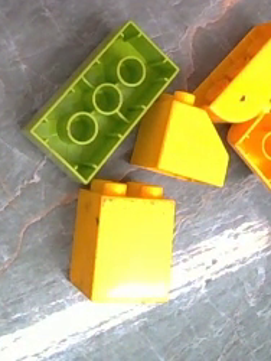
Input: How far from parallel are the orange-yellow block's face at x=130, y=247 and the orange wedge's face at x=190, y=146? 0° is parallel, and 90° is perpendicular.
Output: 2 degrees
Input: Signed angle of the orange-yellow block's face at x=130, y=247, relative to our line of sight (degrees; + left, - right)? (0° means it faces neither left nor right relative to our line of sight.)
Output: -20
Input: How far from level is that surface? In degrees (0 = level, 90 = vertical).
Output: 2 degrees
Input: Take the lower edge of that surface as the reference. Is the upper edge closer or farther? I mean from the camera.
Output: closer
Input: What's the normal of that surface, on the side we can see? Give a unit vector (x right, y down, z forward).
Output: x=0.34, y=0.09, z=-0.94
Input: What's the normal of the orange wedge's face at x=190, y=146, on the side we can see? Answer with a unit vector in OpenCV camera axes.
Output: x=0.33, y=0.12, z=-0.93
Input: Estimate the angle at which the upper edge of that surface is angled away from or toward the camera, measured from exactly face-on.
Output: toward the camera by 4 degrees
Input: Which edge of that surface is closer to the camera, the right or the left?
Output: the left edge
